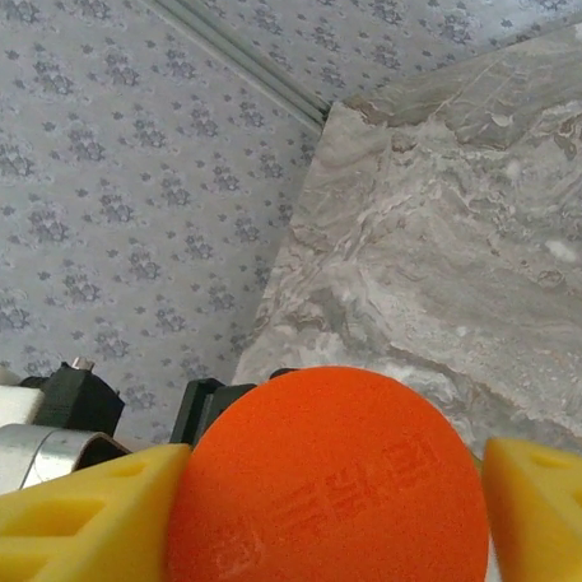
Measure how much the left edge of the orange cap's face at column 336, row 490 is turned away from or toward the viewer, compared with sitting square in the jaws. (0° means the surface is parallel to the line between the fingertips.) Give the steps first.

Normal (right, down, forward): x=-0.14, y=-0.42, z=-0.90
Line between the fingertips: x=1.00, y=-0.02, z=-0.09
Result: away by 3 degrees

